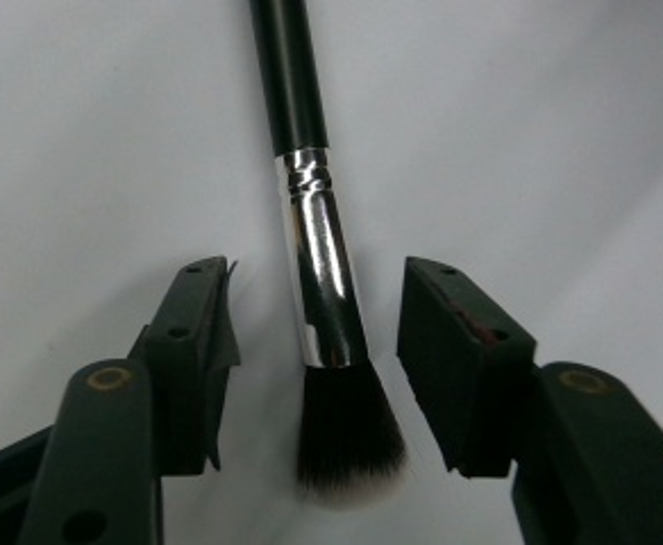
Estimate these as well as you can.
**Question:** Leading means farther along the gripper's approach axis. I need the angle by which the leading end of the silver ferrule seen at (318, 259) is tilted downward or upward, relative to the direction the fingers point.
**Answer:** 74° up

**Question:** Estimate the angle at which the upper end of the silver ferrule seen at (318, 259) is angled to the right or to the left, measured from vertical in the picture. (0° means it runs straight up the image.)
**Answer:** 9° left

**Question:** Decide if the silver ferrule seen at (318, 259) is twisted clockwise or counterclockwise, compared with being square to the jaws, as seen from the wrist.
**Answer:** CCW

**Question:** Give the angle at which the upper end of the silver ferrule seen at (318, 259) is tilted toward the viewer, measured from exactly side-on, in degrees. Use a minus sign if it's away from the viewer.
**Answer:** 1

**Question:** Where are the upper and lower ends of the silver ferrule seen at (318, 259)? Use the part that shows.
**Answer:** (301, 150) and (336, 367)

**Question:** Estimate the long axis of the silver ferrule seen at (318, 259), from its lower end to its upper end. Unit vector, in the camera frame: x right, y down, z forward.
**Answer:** [-0.16, -0.99, -0.05]

